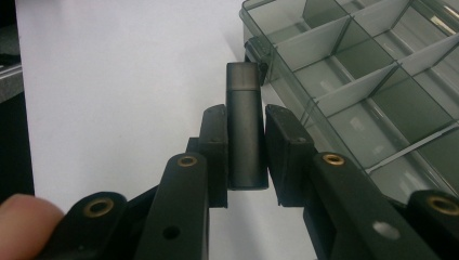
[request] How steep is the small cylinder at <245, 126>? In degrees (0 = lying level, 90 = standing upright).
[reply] 2°.
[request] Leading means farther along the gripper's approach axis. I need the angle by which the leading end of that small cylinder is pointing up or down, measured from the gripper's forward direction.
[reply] 46° up.
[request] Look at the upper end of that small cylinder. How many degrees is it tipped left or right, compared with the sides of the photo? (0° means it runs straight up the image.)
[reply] 4° left.
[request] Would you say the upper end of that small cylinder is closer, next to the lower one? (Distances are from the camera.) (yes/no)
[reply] No.
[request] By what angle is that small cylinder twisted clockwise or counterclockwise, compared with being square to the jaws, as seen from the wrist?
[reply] 3° counterclockwise.
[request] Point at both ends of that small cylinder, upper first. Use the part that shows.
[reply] <240, 62> and <249, 189>
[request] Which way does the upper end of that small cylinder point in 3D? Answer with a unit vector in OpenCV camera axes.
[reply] [-0.03, -0.90, 0.44]
